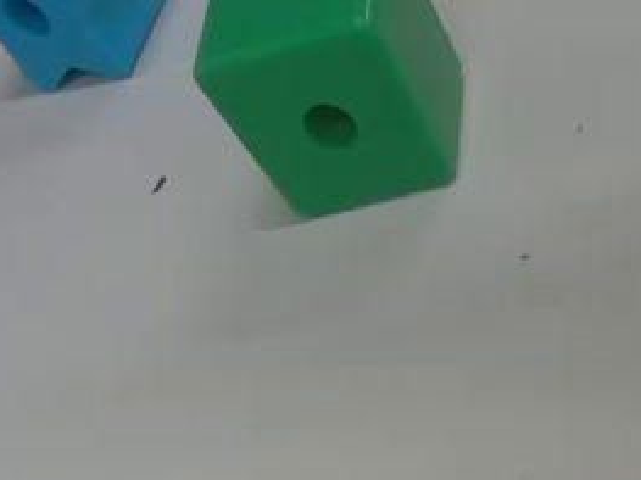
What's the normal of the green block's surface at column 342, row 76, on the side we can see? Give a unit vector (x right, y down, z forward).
x=-0.12, y=0.63, z=-0.77
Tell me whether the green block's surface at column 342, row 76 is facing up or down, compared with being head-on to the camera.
down
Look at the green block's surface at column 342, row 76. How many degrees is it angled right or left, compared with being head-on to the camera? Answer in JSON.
{"direction": "left", "degrees": 8}
